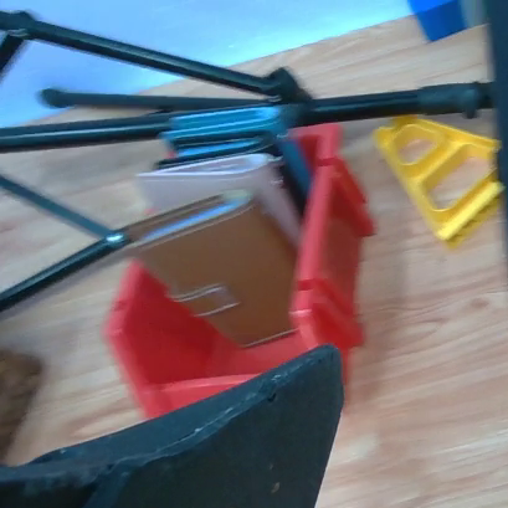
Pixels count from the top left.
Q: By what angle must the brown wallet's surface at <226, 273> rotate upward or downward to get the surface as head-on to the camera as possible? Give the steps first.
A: Normal (right, down, forward): (-0.06, 0.61, -0.79)
Result: Turn it up by 40°.
